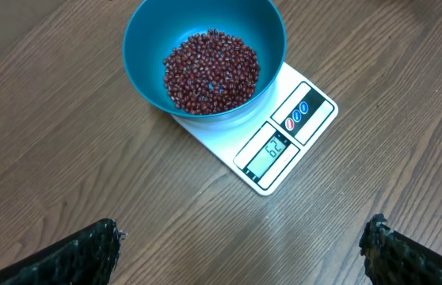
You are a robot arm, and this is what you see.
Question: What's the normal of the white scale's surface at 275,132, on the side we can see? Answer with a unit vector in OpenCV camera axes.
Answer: x=-0.04, y=-0.18, z=-0.98

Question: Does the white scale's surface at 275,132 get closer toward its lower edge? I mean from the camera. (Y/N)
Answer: Y

